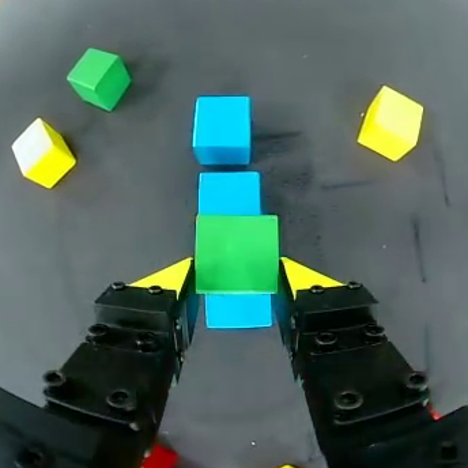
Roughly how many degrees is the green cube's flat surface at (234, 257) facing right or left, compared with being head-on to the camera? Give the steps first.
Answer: Normal (right, down, forward): [-0.05, -0.18, -0.98]
Result: 3 degrees left
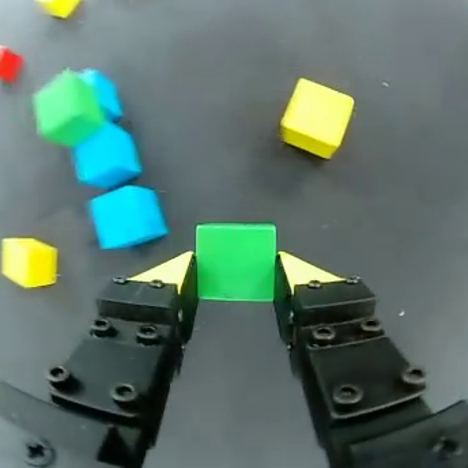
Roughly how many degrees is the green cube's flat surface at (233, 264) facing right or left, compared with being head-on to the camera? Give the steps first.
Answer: Normal (right, down, forward): [-0.08, 0.09, -0.99]
Result: 5 degrees left
